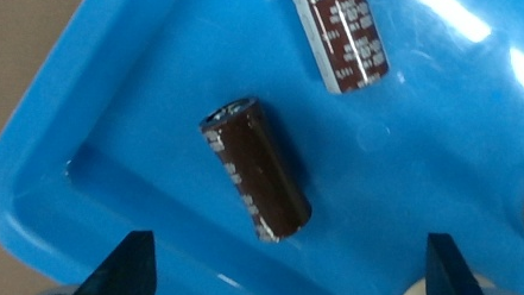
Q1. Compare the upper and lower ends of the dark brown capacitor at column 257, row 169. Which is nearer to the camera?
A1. The upper end

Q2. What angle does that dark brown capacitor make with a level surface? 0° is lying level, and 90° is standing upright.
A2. 2 degrees

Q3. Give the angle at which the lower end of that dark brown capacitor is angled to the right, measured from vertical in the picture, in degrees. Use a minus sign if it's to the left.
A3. 25

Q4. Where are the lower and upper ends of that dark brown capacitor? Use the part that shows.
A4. column 289, row 237 and column 226, row 104

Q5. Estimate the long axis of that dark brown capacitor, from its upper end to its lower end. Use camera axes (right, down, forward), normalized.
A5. [0.41, 0.87, 0.27]

